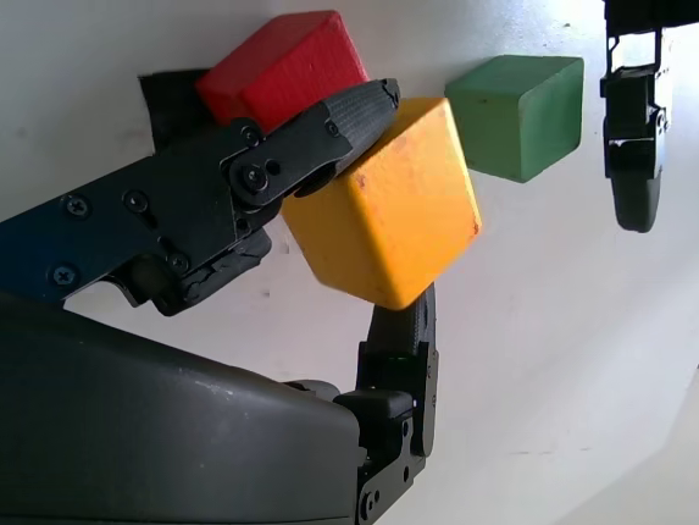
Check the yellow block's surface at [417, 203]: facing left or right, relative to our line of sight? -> right
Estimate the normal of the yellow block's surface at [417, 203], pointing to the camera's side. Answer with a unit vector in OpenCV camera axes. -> x=0.61, y=0.17, z=-0.77
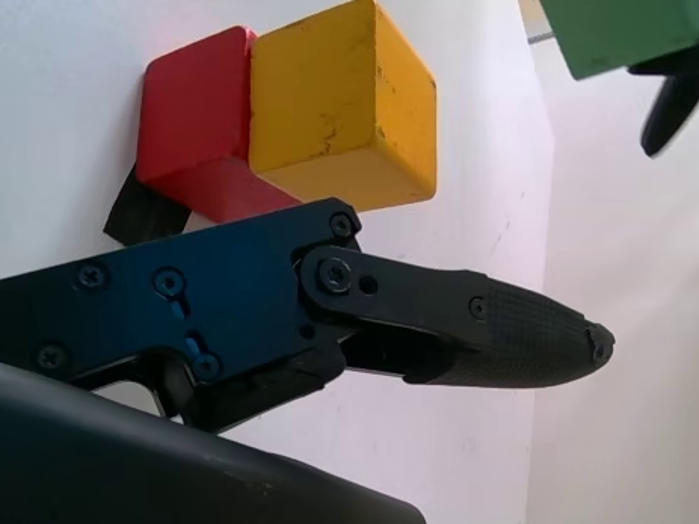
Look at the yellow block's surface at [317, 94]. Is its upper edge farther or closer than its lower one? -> farther
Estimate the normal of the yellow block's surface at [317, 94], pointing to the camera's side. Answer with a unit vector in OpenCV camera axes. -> x=-0.46, y=-0.23, z=-0.86
